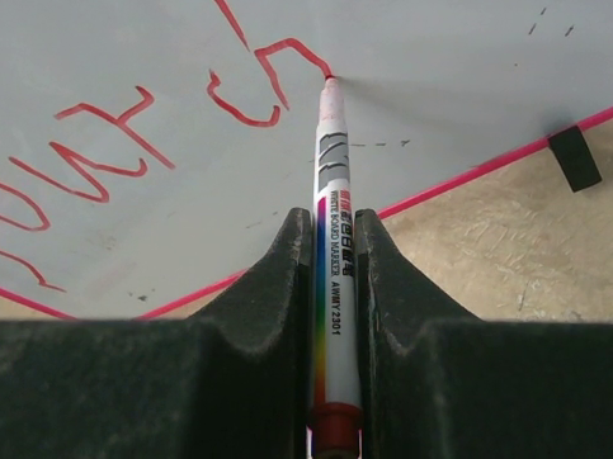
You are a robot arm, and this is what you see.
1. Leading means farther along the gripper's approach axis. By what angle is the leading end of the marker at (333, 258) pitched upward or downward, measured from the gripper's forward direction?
15 degrees down
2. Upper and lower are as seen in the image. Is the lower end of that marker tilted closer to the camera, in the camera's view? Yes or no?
yes
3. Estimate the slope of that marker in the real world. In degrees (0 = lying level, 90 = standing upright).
36 degrees
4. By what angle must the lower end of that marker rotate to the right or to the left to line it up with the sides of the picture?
turn it 1 degree left
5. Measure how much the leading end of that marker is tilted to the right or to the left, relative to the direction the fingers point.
1 degree left
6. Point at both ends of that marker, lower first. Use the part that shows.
(337, 458) and (329, 77)
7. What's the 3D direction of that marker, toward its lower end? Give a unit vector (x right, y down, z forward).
(-0.02, 0.62, -0.78)
